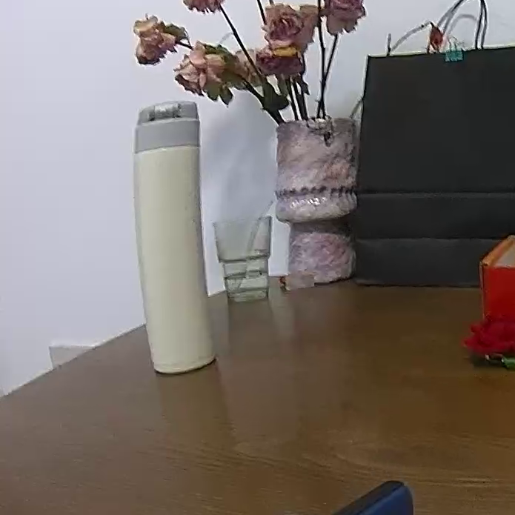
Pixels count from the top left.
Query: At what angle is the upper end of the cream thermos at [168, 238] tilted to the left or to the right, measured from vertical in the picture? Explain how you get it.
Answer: Ends: upper [166, 102]; lower [186, 373]
Result: To the left by 4 degrees
